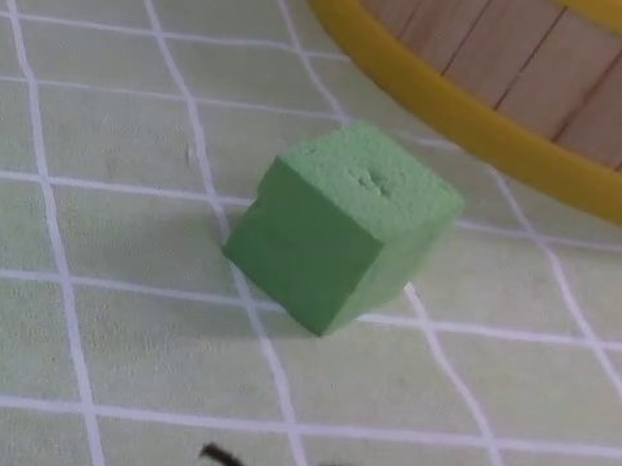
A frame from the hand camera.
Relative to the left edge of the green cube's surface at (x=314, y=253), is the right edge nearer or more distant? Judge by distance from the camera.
nearer
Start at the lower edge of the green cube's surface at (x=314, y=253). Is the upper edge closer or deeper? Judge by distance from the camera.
closer
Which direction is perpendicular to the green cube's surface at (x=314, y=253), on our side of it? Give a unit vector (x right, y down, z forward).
(-0.54, 0.27, -0.80)
